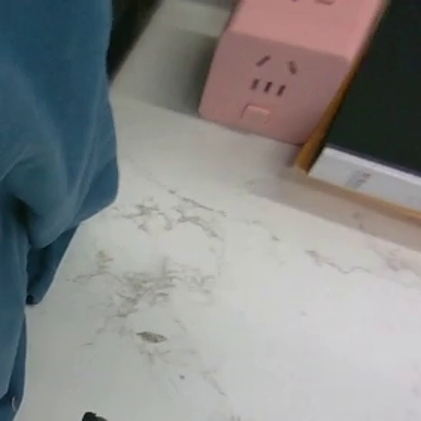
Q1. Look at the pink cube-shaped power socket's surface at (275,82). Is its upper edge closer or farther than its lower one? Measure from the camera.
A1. closer

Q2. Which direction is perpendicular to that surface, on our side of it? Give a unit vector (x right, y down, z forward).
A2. (-0.30, 0.75, -0.59)

